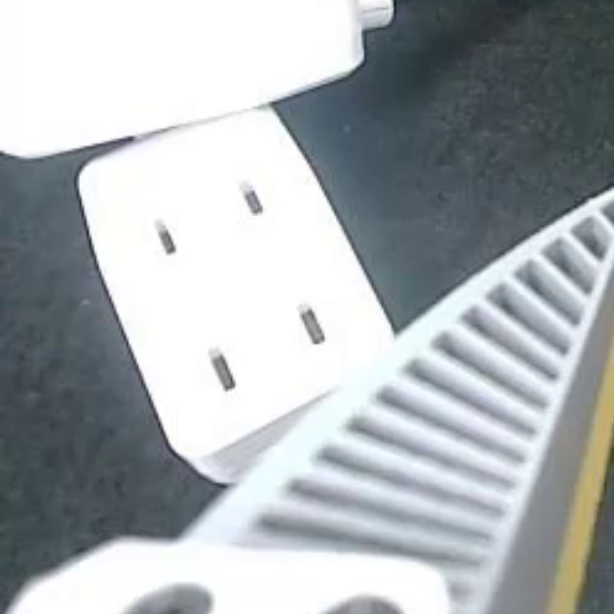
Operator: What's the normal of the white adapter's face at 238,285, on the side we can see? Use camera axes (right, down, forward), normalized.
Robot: [-0.20, -0.30, -0.93]
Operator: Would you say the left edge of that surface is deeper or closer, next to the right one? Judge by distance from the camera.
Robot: deeper
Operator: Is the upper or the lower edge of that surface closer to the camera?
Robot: lower
